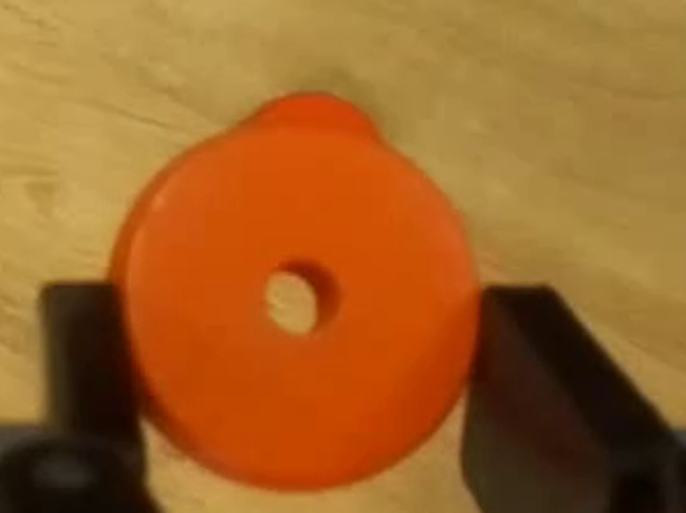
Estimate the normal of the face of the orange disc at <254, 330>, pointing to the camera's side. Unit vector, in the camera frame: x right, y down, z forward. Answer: [0.21, -0.13, -0.97]
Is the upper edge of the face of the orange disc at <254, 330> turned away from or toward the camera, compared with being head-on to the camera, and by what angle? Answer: Away from the camera by 5°
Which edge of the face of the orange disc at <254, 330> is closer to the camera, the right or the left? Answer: The left edge
